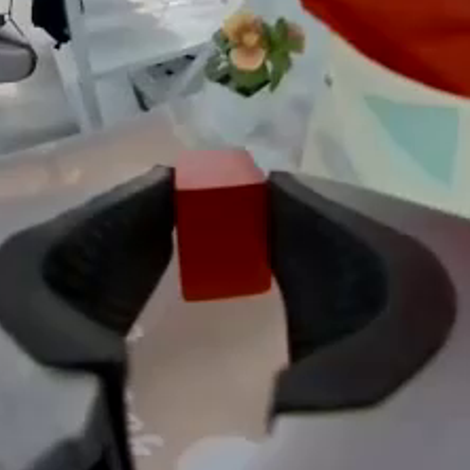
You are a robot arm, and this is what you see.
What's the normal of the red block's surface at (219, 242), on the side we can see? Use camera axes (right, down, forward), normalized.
x=0.13, y=0.46, z=-0.88
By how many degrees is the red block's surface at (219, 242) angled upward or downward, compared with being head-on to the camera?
Downward by 29°.
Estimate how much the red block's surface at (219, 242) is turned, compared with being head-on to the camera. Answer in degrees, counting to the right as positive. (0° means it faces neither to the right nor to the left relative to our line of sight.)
6
